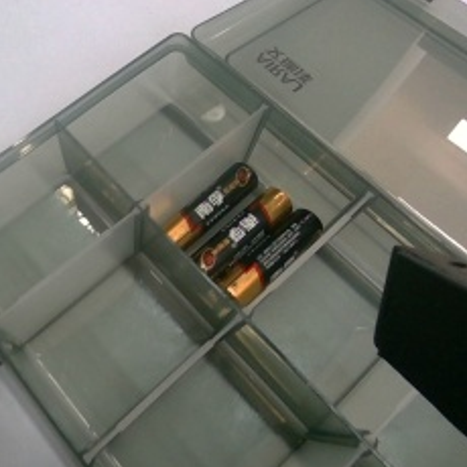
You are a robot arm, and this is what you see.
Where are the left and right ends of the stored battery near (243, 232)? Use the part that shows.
(201, 268) and (287, 195)
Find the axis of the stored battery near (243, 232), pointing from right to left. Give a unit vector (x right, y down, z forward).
[-0.70, 0.60, -0.38]
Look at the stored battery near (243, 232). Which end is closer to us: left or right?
The left end.
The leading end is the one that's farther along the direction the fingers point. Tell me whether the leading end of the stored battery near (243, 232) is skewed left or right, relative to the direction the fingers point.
Right.
